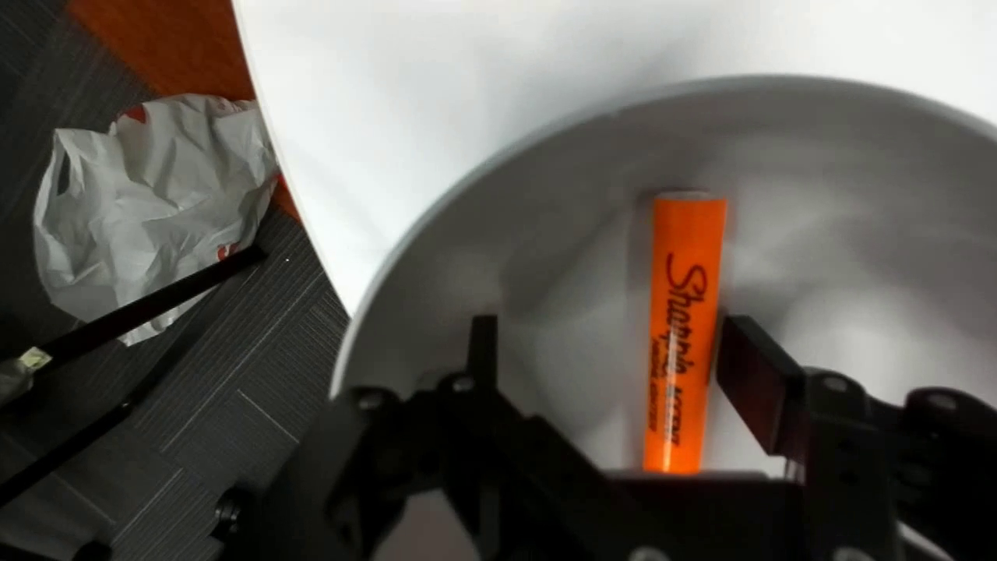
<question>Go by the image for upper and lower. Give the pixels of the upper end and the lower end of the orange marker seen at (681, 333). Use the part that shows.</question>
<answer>(691, 197) and (671, 474)</answer>
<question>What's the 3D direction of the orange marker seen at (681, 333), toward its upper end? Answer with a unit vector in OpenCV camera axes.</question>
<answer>[-0.04, -0.95, -0.32]</answer>
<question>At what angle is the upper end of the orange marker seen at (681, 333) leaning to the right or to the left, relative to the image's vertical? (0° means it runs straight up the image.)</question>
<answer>To the right by 4°</answer>
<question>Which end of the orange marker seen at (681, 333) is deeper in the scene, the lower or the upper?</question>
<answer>The lower end</answer>
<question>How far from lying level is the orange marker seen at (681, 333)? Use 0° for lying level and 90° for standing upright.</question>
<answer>4°</answer>
